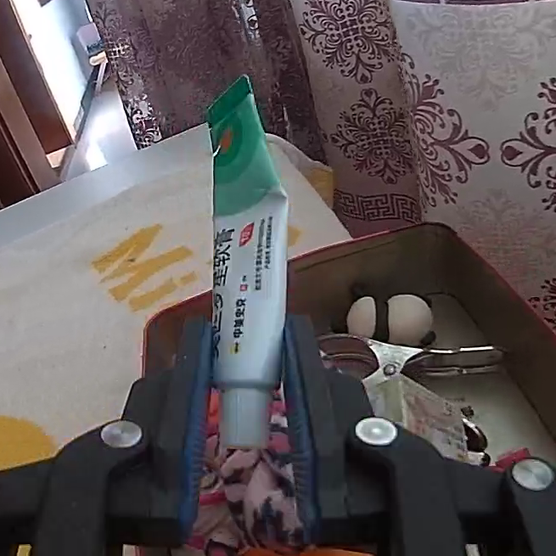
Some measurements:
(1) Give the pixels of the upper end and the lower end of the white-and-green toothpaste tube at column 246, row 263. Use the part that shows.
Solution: column 239, row 76 and column 253, row 448
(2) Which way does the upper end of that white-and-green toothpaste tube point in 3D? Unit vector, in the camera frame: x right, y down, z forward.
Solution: [-0.06, -0.86, 0.50]
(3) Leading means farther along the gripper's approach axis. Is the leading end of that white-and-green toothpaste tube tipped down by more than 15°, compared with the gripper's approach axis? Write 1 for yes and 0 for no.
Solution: 0
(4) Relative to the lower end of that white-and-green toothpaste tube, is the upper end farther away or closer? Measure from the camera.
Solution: Farther away
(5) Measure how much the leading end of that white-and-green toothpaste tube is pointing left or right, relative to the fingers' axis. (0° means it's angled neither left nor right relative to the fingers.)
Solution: 2° left
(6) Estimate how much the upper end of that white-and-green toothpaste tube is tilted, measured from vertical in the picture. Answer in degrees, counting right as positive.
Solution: -2
